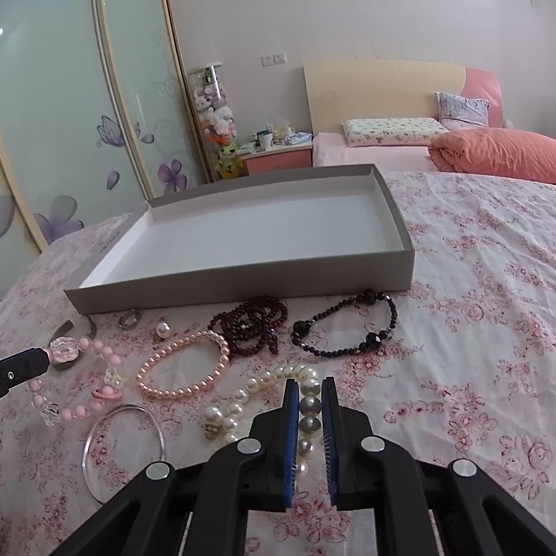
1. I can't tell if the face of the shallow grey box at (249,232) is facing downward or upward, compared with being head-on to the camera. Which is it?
upward
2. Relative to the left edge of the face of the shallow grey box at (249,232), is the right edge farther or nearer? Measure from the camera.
nearer
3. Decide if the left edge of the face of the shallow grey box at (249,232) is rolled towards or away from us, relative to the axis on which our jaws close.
away from us
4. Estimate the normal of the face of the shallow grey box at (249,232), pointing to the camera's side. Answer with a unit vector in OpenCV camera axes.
[-0.21, -0.77, -0.61]
